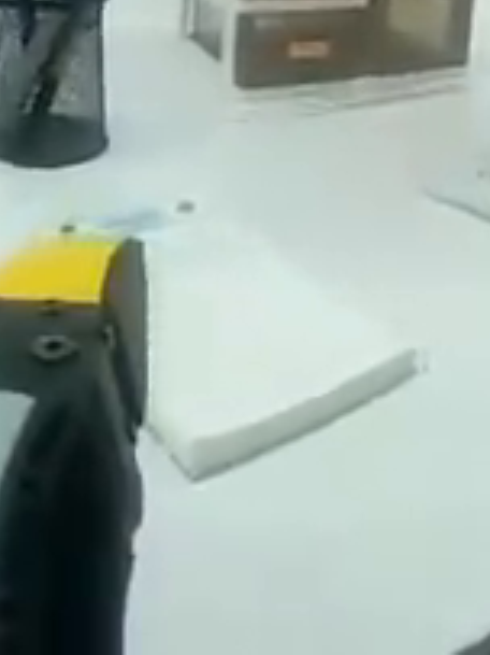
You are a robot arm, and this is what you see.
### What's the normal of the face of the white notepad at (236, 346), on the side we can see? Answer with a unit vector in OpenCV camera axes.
(-0.02, -0.78, -0.62)

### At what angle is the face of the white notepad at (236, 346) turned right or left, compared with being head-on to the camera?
left by 3°

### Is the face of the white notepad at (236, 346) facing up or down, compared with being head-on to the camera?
up

